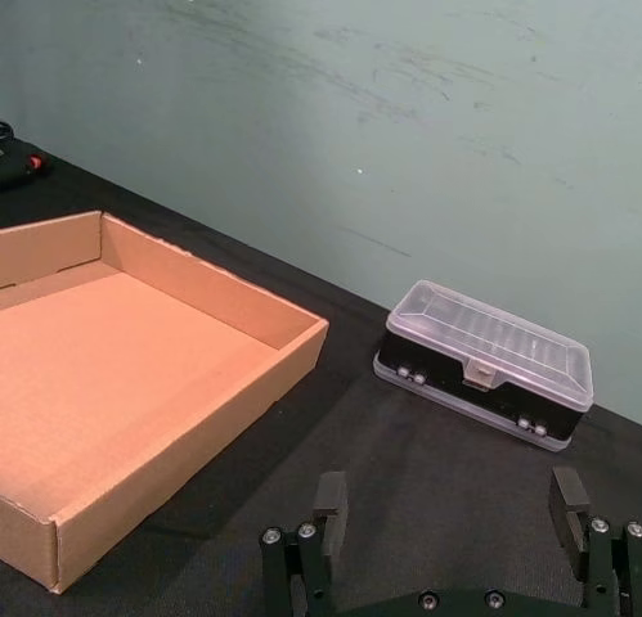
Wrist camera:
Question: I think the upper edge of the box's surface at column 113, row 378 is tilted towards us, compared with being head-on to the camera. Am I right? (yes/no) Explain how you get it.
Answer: Normal (right, down, forward): (0.24, -0.84, -0.48)
Result: no

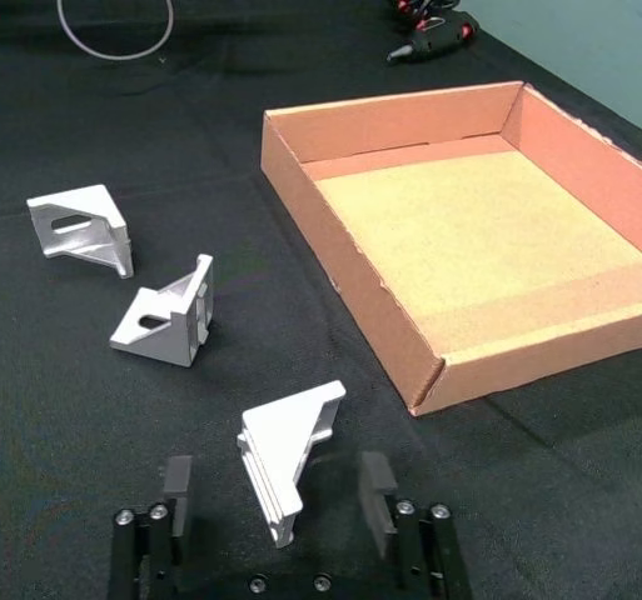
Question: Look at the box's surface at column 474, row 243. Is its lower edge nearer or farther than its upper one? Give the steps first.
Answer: Normal (right, down, forward): (0.18, -0.65, -0.74)
Result: nearer

